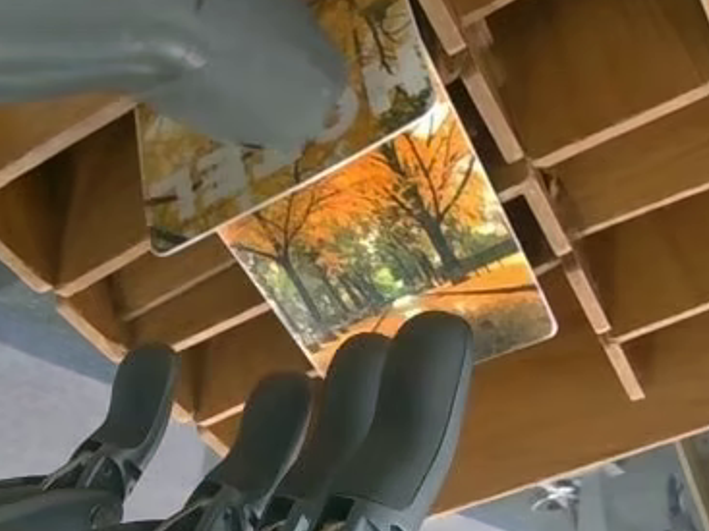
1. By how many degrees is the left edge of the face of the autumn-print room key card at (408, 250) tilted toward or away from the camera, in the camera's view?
6° toward.
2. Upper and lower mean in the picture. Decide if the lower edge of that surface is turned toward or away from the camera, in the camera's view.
Away.
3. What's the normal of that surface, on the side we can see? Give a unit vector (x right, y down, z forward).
x=0.04, y=0.49, z=-0.87
